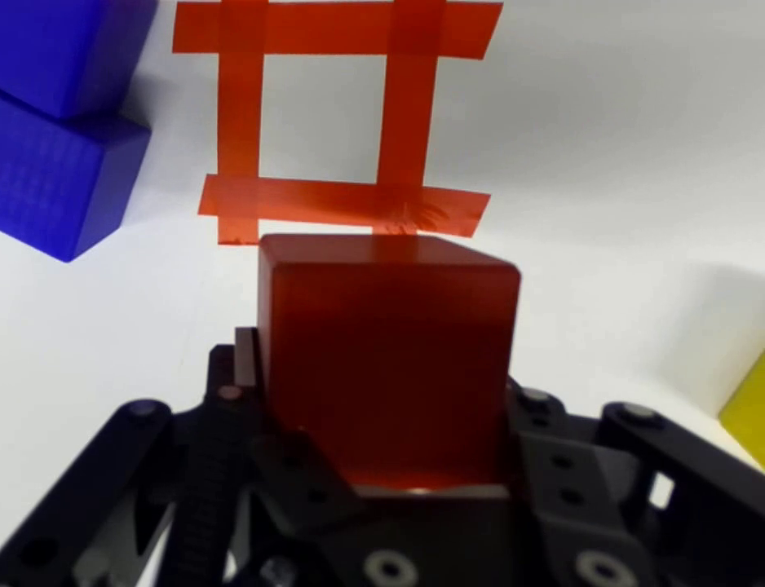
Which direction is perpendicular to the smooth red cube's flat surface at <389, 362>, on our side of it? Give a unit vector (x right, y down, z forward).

[0.22, 0.22, -0.95]

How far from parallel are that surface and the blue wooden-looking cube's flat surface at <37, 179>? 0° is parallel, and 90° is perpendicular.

15 deg.

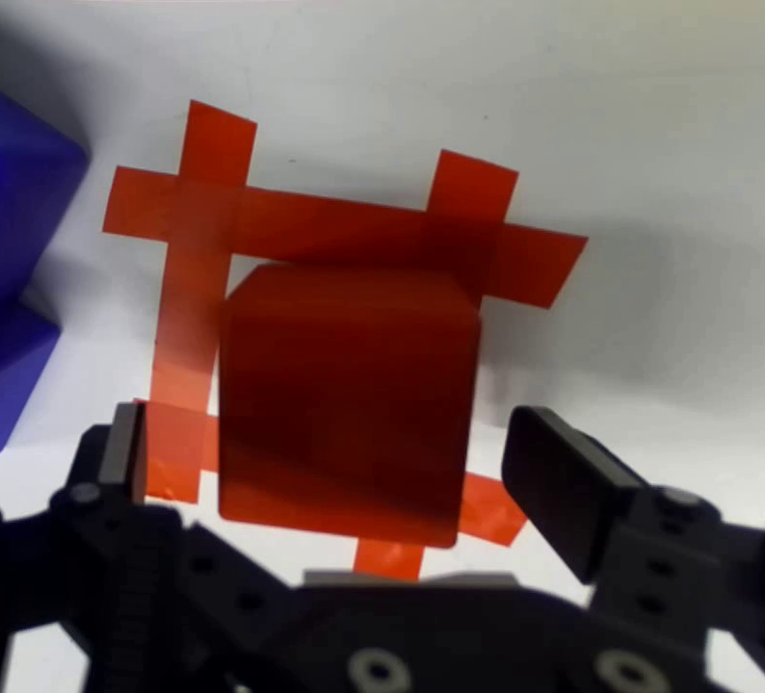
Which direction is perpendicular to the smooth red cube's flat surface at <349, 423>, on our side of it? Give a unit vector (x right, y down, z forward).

[0.05, 0.31, -0.95]

